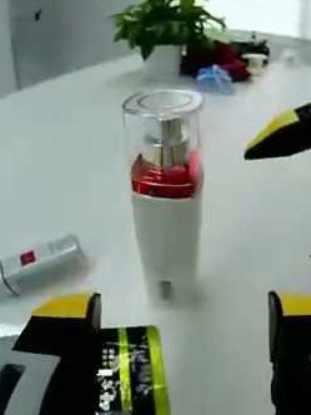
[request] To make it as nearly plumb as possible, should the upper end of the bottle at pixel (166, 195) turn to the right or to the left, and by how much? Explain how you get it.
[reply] Ends: upper (160, 89); lower (173, 301)
Axis, lower to upper (right, down, forward): (-0.07, -0.82, -0.56)
Up: (-0.06, -0.77, -0.64)
Result: turn it 1 degree to the right
